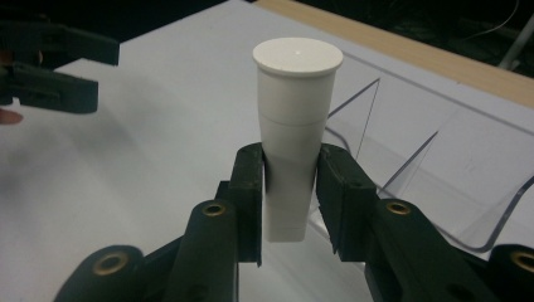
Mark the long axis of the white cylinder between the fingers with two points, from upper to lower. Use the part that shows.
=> (295, 38) and (285, 242)
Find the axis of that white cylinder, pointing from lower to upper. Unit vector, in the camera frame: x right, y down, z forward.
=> x=-0.01, y=-0.79, z=-0.62
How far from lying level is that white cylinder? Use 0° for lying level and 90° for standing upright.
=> 79°
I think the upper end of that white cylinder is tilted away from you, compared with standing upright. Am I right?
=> yep
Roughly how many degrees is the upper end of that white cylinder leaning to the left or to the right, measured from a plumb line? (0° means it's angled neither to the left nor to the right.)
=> 2° right
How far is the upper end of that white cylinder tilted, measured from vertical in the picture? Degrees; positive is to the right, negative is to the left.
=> 3
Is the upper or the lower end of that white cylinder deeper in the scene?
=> lower
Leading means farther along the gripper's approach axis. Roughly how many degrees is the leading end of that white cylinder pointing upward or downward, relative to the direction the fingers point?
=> 70° down
